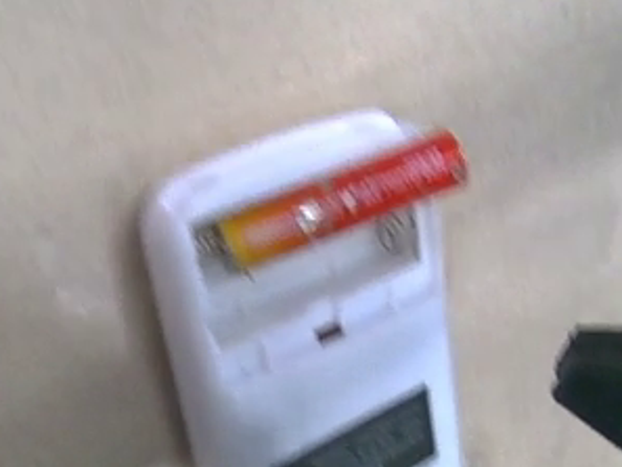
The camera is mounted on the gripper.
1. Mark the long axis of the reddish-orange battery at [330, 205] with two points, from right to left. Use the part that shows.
[463, 154] and [204, 254]
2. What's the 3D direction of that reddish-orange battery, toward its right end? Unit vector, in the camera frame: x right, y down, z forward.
x=0.85, y=-0.33, z=0.42
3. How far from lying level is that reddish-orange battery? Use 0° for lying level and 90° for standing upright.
6°
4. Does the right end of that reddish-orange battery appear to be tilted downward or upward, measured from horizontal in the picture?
Up
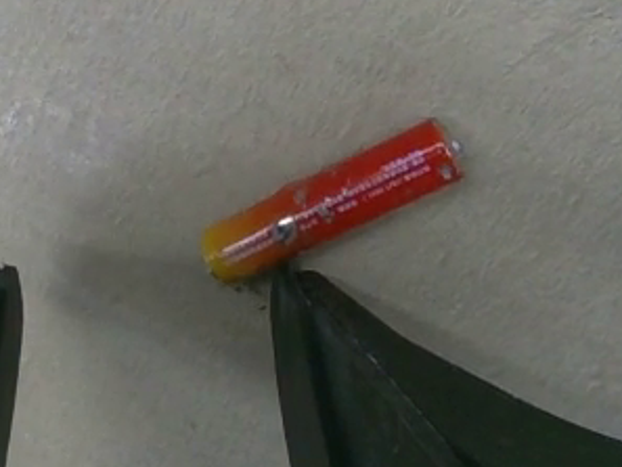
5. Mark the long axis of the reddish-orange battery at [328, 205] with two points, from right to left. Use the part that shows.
[454, 146] and [205, 261]
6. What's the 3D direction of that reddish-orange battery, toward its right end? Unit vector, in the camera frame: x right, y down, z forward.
x=0.88, y=-0.41, z=-0.26
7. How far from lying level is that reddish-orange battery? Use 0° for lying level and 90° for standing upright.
1°
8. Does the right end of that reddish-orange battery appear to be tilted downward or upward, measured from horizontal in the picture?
Up
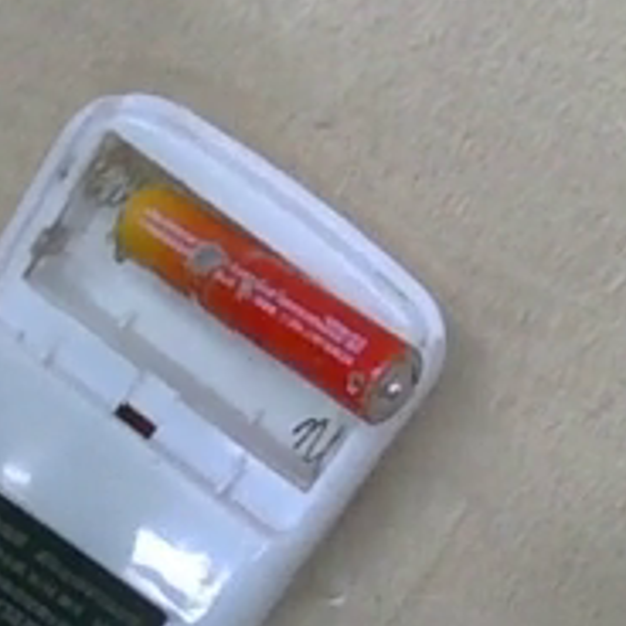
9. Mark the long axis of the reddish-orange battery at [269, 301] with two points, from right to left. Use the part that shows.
[409, 397] and [125, 202]
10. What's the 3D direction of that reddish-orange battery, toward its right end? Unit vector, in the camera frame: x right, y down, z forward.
x=0.82, y=0.56, z=-0.11
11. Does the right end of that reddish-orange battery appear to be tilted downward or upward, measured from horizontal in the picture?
Down
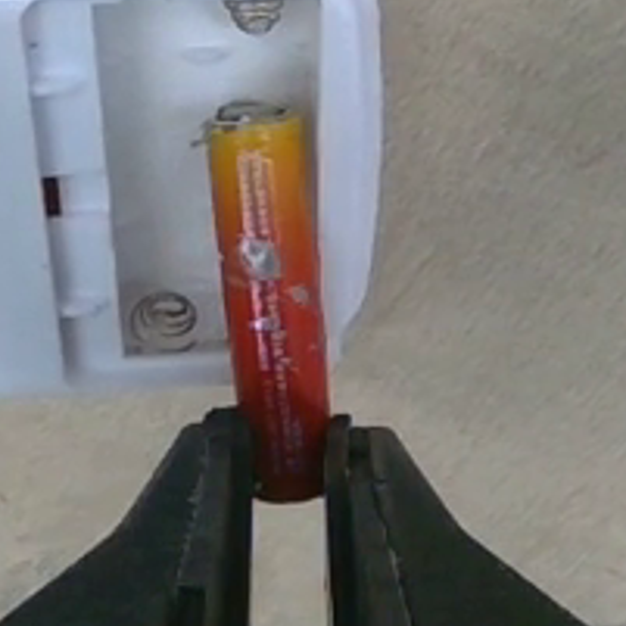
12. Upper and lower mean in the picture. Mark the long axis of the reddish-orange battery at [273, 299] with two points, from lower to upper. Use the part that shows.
[302, 500] and [245, 102]
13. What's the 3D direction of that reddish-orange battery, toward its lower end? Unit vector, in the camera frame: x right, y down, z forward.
x=0.13, y=0.95, z=0.27
